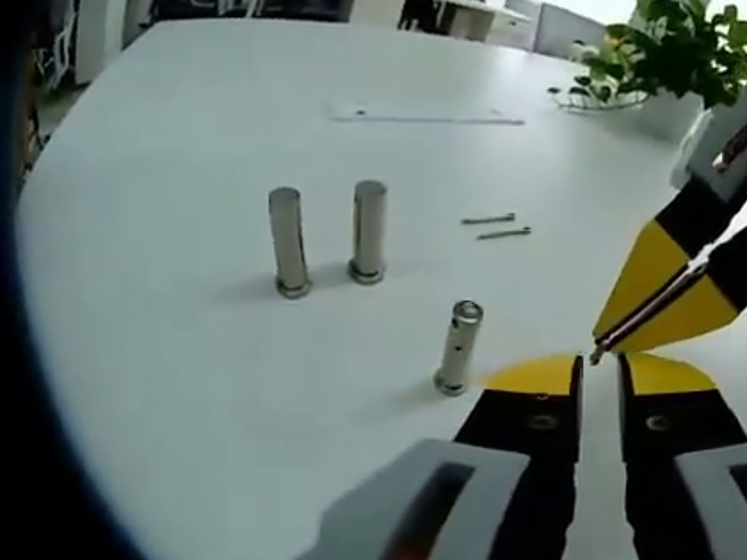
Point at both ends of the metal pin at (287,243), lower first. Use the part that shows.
(295,298) and (284,187)

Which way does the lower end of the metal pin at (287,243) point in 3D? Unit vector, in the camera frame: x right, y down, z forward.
x=-0.05, y=0.72, z=0.69

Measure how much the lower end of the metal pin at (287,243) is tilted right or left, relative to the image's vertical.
Right by 5 degrees

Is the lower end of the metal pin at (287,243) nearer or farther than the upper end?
Farther

